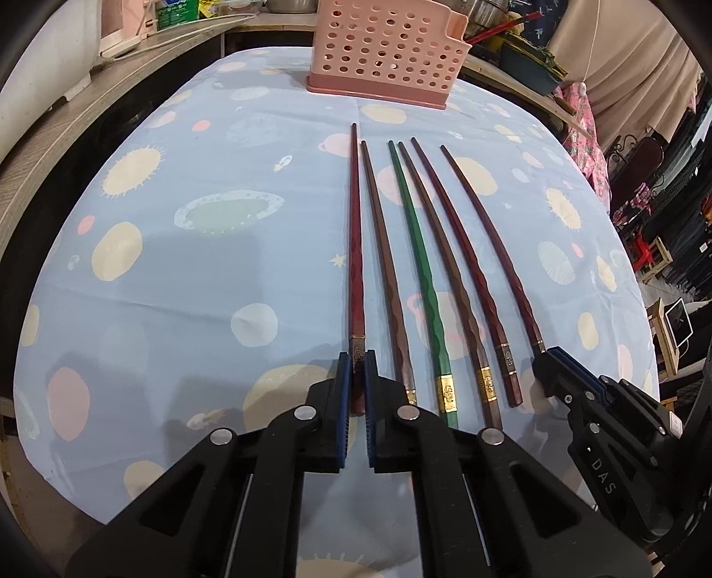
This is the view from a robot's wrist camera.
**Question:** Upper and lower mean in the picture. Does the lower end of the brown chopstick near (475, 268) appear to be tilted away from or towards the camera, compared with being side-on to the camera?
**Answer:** Towards

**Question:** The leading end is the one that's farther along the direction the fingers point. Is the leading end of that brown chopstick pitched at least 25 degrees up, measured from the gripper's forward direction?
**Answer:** Yes

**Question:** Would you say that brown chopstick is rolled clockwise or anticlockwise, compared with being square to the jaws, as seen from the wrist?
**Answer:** Anticlockwise

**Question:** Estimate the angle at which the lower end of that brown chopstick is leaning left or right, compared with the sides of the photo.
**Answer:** Right by 21 degrees

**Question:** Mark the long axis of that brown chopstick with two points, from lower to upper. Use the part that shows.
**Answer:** (516, 406) and (412, 138)

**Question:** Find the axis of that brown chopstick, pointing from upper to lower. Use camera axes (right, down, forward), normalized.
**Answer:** (0.17, 0.89, -0.42)

